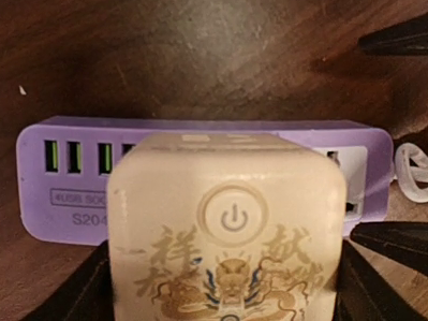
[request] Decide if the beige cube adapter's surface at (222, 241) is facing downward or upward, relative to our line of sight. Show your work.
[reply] Normal (right, down, forward): [0.09, 0.15, -0.98]
Result: Downward
